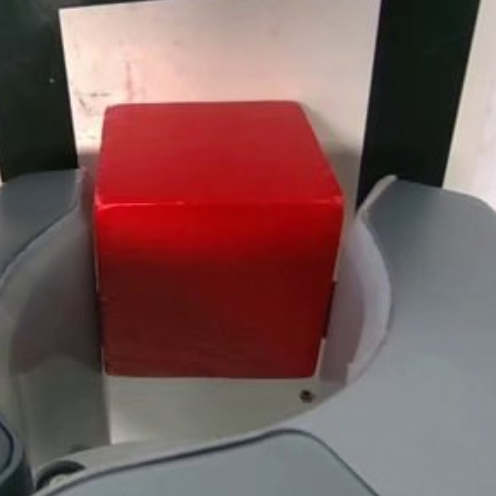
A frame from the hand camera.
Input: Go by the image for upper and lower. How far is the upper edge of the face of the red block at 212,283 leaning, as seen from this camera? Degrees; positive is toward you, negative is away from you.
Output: 32
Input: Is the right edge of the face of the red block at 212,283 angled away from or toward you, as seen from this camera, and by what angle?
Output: Away from me by 3°
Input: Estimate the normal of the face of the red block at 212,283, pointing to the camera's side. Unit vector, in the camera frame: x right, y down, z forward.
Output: (0.09, 0.48, -0.87)
